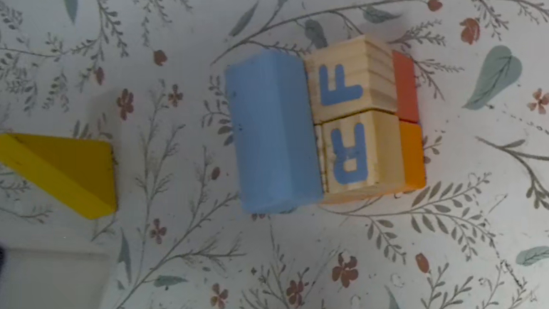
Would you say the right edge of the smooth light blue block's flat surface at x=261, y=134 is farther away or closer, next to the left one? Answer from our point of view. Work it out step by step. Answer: Normal (right, down, forward): x=-0.82, y=-0.06, z=-0.57
Result: Closer
